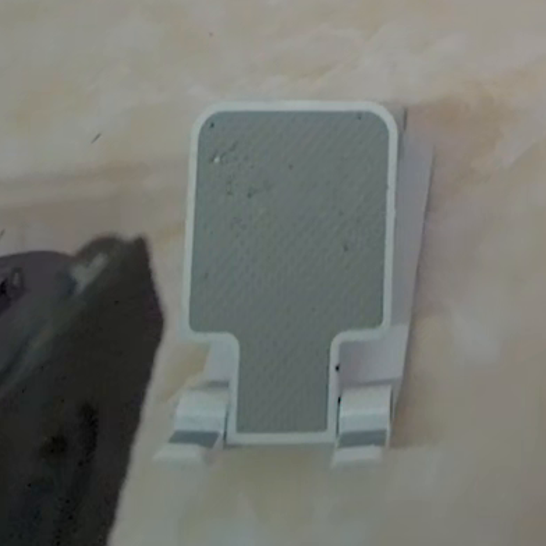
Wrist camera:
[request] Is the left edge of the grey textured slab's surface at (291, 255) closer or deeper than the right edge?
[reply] deeper
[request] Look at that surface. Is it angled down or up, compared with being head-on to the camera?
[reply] down
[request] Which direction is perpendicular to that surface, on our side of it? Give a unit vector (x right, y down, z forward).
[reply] [-0.25, 0.35, -0.90]
